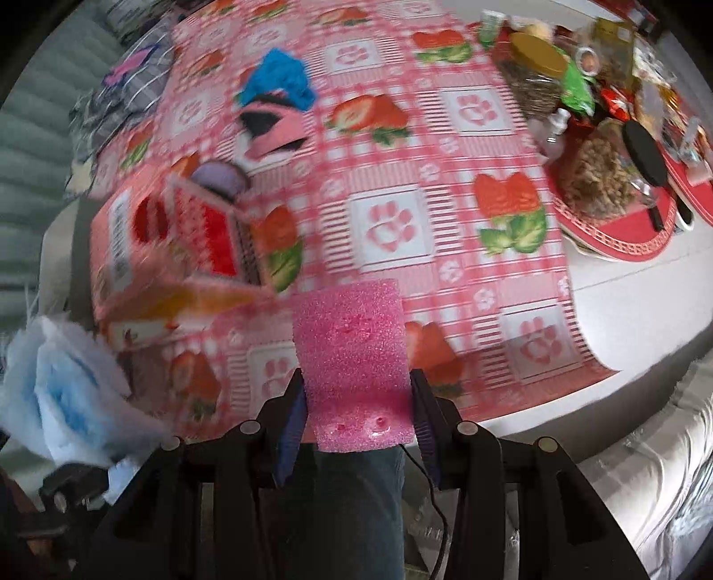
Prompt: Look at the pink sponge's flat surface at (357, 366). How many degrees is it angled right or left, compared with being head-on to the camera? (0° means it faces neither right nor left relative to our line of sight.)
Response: 5° left

